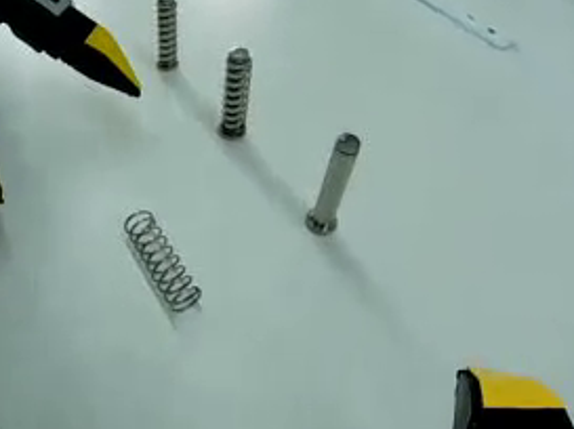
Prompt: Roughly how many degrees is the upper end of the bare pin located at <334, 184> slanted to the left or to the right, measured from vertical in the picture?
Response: 19° to the right.

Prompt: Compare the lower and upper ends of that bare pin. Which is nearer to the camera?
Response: The upper end.

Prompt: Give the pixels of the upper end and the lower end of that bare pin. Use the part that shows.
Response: <350, 133> and <316, 234>

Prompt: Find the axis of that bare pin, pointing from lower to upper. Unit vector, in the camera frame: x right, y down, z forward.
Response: [0.16, -0.63, -0.76]

